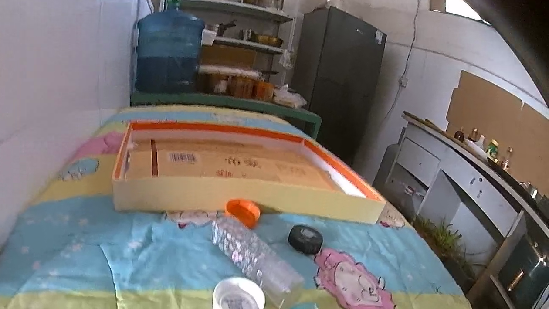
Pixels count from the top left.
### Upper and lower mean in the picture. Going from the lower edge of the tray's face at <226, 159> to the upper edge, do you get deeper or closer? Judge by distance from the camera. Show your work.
Normal (right, down, forward): [0.24, -0.94, -0.24]
Result: Deeper

